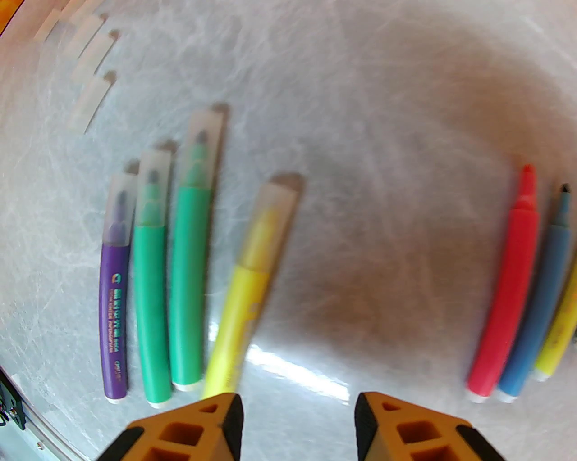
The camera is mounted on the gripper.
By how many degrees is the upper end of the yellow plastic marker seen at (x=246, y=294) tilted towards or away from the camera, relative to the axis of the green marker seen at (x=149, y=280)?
2° towards the camera
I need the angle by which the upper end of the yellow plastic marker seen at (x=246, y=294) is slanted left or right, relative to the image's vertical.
17° right
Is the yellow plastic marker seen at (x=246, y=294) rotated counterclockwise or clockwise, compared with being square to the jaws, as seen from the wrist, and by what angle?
20° clockwise
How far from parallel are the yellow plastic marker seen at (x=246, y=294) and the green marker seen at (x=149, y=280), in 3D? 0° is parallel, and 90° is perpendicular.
15°
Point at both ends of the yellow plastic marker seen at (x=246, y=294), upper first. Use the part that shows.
(x=281, y=185) and (x=215, y=402)
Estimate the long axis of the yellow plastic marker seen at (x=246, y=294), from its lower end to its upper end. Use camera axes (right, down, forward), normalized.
[0.31, -0.95, 0.03]
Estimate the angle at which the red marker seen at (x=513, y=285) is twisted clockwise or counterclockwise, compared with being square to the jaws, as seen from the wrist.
13° clockwise
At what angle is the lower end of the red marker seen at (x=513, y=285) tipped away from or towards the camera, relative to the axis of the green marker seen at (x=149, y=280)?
4° towards the camera
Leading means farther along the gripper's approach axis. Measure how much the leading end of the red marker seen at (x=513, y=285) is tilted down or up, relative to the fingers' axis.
67° up
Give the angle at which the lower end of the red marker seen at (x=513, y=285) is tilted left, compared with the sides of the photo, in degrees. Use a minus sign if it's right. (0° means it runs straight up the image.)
13
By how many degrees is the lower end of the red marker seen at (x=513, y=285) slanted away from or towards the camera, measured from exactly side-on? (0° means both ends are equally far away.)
2° away from the camera
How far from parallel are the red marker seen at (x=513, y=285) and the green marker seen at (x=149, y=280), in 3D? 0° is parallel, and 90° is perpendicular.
9°
